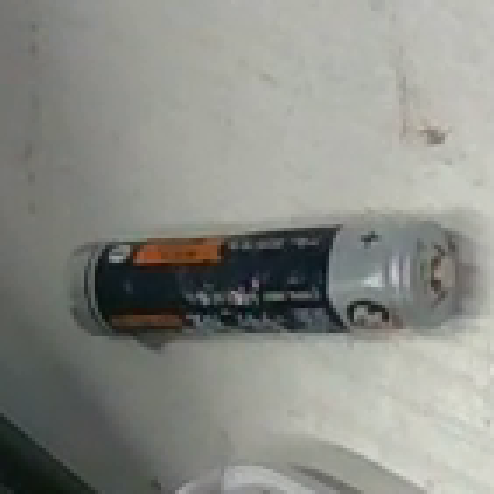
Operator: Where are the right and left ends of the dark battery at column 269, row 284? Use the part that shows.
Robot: column 459, row 267 and column 73, row 301
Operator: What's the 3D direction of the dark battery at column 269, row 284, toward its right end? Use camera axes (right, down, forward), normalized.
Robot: [0.83, -0.10, -0.55]
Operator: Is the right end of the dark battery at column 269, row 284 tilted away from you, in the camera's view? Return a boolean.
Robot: False
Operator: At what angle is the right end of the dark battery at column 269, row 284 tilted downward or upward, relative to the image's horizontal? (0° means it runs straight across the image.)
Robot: Upward by 5°.
